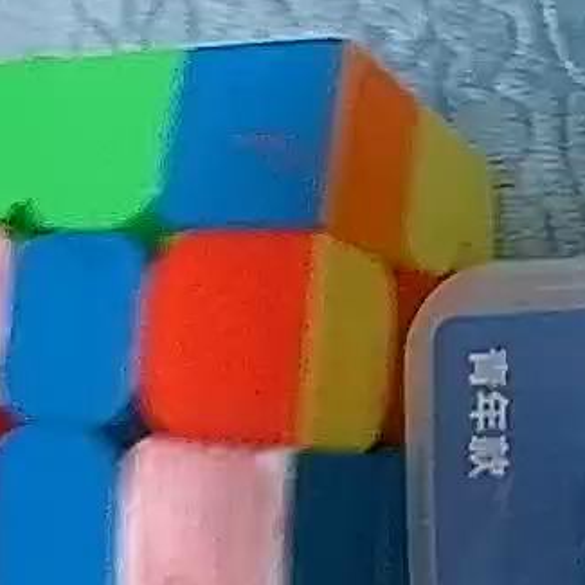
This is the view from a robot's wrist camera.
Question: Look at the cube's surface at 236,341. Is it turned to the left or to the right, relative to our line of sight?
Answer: left

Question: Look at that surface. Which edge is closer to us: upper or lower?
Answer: lower

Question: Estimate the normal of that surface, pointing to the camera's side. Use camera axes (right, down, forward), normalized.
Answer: (-0.46, -0.18, -0.87)

